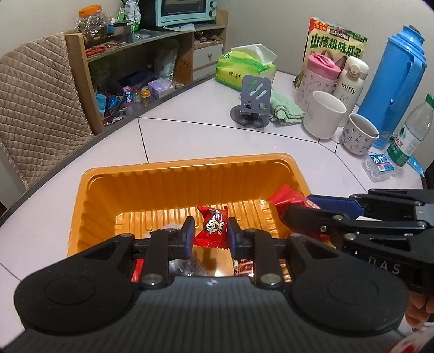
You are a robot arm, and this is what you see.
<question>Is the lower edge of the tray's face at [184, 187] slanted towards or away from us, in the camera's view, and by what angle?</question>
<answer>away by 41 deg</answer>
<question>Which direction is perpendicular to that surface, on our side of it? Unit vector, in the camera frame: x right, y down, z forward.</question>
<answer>[0.20, 0.61, -0.77]</answer>
